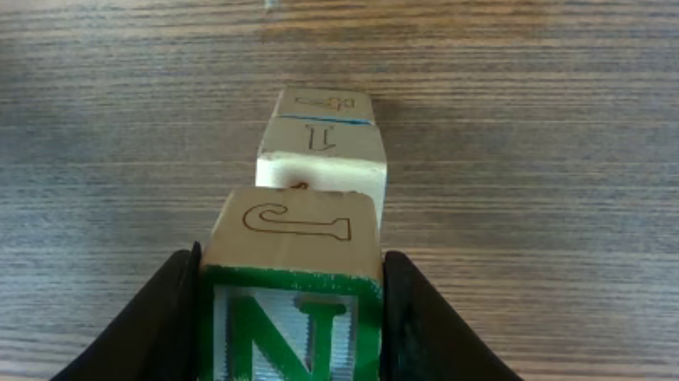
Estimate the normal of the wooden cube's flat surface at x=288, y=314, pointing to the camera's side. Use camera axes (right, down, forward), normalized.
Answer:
(0.02, 0.35, -0.93)
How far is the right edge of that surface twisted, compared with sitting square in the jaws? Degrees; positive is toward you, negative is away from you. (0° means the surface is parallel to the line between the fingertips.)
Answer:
3
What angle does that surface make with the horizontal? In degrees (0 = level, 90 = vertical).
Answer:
5 degrees
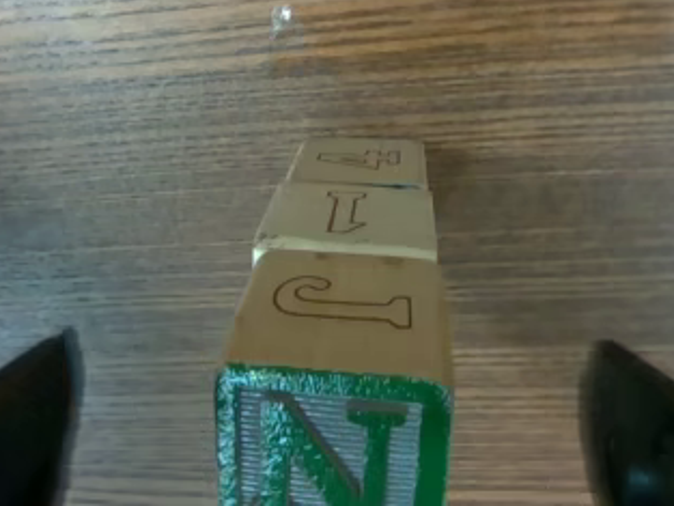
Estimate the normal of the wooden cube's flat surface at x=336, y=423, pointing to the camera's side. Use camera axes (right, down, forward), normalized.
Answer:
(-0.09, 0.44, -0.89)
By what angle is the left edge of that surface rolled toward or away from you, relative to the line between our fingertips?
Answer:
away from me by 5 degrees
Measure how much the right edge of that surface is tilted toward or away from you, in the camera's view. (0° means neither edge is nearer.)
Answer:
toward me by 7 degrees
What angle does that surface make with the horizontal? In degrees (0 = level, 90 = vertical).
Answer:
1 degree
